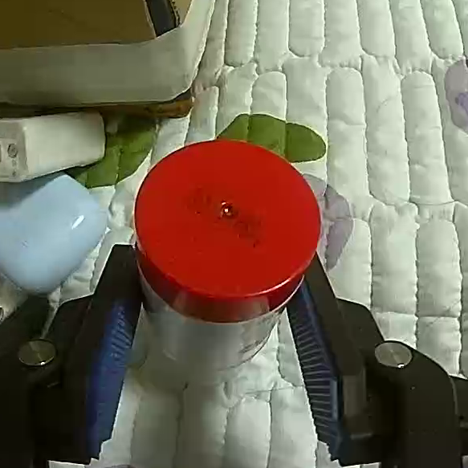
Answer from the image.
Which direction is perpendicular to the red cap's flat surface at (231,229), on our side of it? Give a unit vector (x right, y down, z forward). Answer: x=0.09, y=-0.48, z=-0.88
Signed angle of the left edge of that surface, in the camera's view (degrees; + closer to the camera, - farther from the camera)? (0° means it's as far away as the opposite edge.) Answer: 6
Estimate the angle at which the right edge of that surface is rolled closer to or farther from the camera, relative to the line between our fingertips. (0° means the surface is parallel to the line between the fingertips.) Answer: farther from the camera by 3°
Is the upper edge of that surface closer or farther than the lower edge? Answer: farther
